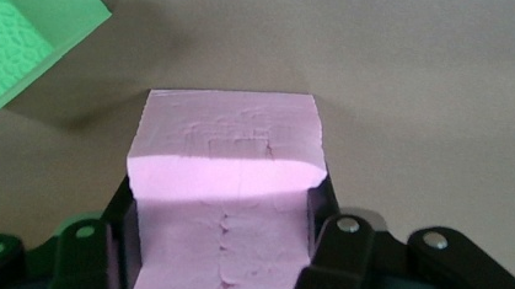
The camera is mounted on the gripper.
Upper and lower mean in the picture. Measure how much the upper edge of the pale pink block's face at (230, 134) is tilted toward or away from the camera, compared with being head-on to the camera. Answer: 67 degrees away from the camera
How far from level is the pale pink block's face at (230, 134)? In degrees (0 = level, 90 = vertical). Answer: 90 degrees
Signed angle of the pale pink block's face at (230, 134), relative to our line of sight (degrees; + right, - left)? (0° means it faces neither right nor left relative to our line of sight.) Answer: 4
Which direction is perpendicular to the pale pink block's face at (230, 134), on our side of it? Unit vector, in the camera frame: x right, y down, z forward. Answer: x=0.04, y=-0.91, z=-0.41
